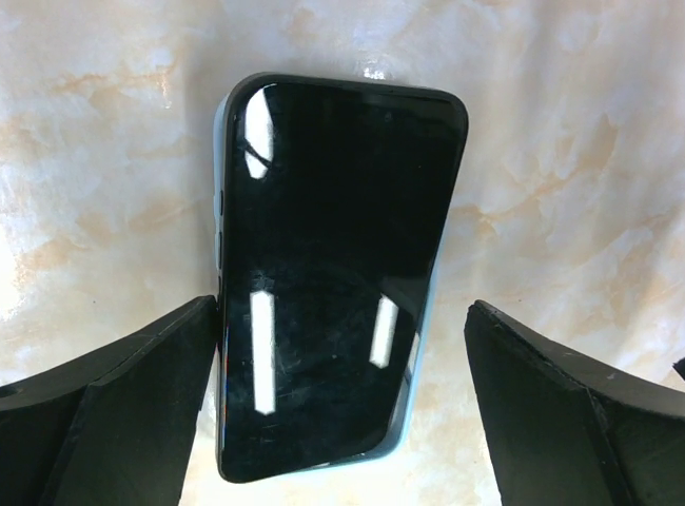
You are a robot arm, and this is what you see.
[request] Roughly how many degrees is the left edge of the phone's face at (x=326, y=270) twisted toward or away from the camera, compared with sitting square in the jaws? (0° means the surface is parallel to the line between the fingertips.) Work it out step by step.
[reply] Normal (right, down, forward): x=0.34, y=0.45, z=-0.83
Line between the fingertips: x=1.00, y=0.00, z=0.01
Result: toward by 19°
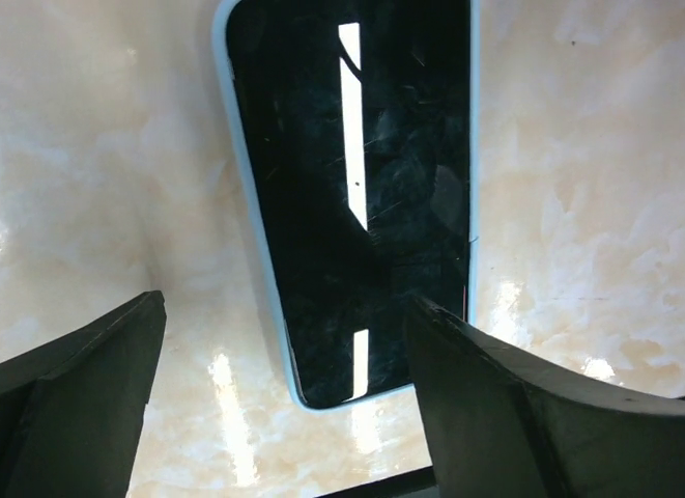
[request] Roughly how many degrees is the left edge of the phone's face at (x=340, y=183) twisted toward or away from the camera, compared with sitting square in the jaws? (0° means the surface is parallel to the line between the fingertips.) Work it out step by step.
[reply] Normal (right, down, forward): x=0.33, y=0.41, z=-0.85
Line between the fingertips: x=0.99, y=0.00, z=0.14
Result: toward by 12°
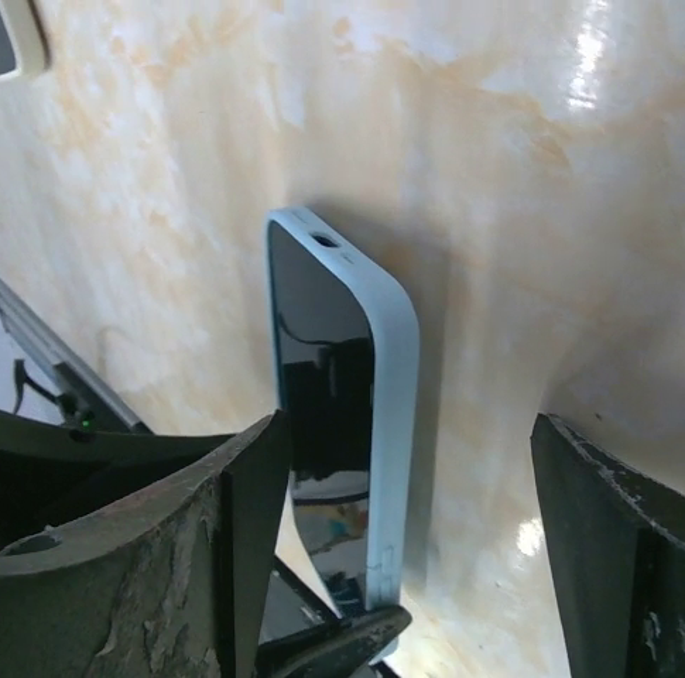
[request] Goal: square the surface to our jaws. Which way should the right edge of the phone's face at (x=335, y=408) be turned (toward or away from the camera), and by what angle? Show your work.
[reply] Normal (right, down, forward): x=-0.89, y=0.23, z=-0.38
Line between the fingertips: x=0.99, y=0.01, z=-0.13
Result: turn it away from the camera by 57°
